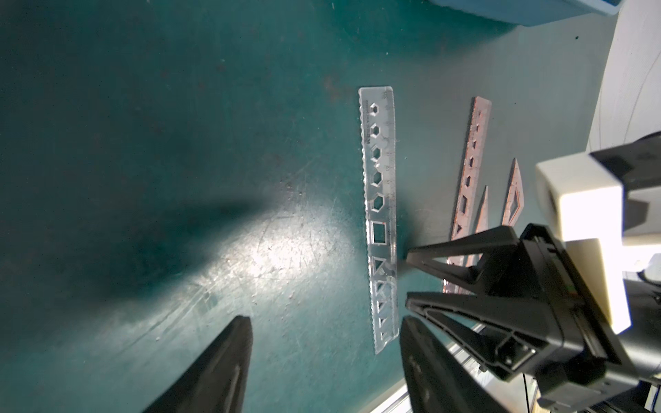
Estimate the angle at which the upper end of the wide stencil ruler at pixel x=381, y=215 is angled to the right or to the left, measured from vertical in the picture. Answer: 2 degrees left.
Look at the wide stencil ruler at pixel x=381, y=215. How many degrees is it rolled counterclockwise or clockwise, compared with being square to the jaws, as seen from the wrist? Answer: 6 degrees CCW.
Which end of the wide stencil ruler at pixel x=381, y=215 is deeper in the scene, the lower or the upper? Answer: Lower.
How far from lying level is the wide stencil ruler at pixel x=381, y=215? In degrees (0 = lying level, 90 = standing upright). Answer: 0 degrees.
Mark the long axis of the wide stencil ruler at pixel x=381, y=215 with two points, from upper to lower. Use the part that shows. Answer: x=377, y=85 and x=386, y=354
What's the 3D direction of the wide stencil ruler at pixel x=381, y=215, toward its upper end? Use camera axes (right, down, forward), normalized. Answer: [-0.10, -0.94, -0.31]
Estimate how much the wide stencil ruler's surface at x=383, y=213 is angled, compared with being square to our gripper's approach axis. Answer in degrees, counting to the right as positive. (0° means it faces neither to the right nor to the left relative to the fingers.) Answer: 33
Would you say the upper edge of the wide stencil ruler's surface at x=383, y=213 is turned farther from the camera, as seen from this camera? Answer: Nope.
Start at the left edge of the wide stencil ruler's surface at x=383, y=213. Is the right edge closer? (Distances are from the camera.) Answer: Nope.
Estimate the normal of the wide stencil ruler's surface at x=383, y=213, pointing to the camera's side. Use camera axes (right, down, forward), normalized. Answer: [0.55, 0.21, -0.81]
